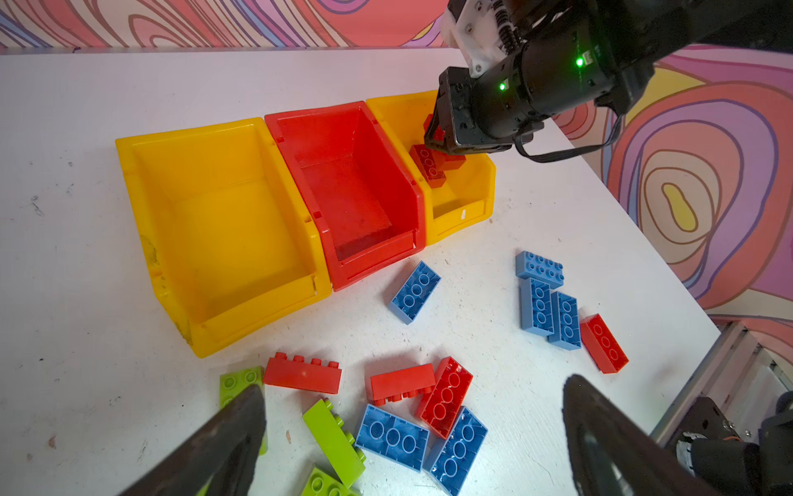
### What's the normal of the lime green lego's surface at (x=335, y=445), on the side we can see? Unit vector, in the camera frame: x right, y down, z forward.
(0.30, -0.46, -0.84)

